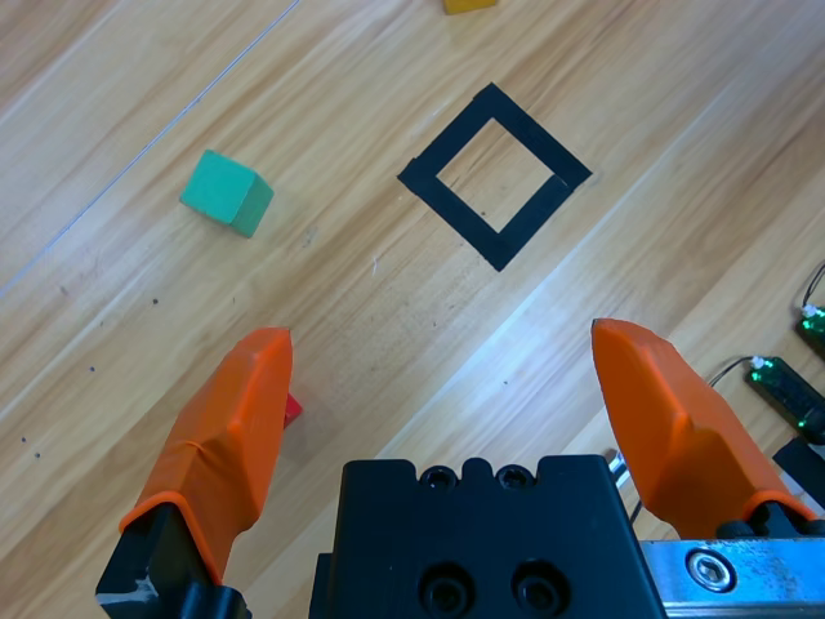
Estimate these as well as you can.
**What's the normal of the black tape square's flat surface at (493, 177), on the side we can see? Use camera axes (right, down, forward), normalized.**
[-0.02, -0.10, -1.00]

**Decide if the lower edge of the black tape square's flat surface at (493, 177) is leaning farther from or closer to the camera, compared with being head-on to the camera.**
Closer to the camera.

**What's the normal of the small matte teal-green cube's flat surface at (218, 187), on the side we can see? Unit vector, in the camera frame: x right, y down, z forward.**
[-0.02, -0.08, -1.00]

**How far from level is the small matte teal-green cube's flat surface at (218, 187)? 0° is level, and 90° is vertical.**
1°.

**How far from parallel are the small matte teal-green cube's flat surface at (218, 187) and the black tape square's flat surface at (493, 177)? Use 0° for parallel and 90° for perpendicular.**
1°.

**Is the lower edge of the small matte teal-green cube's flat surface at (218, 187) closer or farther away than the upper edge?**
Closer.

